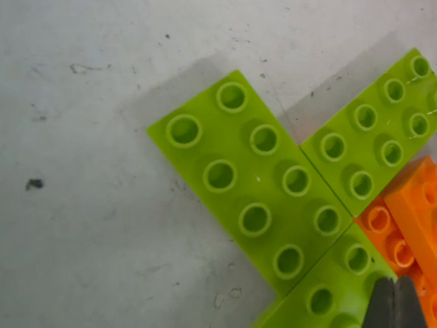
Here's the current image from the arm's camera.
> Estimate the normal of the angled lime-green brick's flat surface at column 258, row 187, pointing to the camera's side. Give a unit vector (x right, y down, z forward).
[-0.01, -0.02, -1.00]
